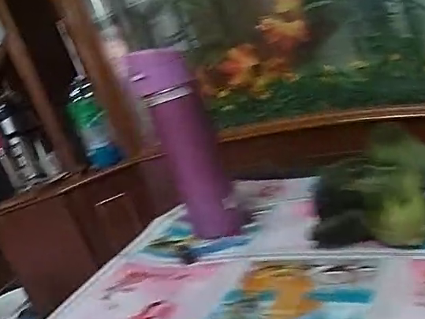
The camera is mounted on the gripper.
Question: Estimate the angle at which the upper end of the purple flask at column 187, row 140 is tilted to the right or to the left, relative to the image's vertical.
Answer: 20° to the left

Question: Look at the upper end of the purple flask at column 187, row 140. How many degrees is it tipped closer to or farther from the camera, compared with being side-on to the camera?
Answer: 8° closer to the camera

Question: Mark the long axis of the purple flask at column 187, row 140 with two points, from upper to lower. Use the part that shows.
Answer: column 150, row 45 and column 221, row 238

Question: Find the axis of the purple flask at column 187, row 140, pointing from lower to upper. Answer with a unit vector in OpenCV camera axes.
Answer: [-0.30, -0.94, -0.18]

